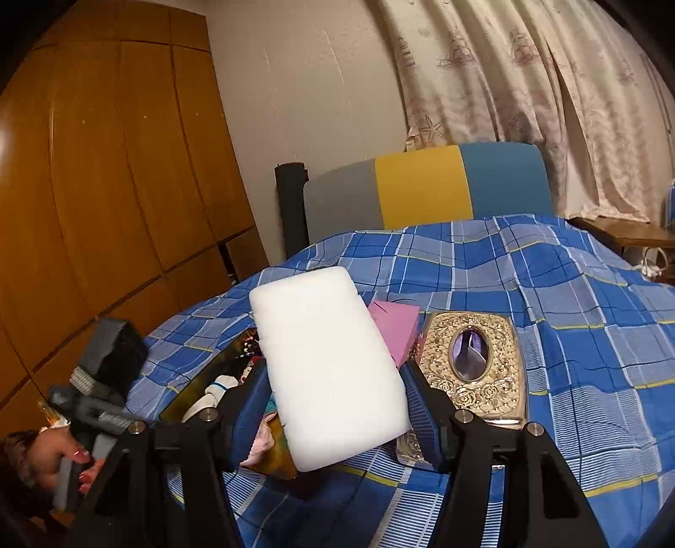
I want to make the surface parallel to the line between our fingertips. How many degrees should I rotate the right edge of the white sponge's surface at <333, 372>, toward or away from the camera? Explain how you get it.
Normal (right, down, forward): [0.05, -0.67, -0.74]
Line between the fingertips: [1.00, 0.00, 0.01]
Result: turn it 3° toward the camera
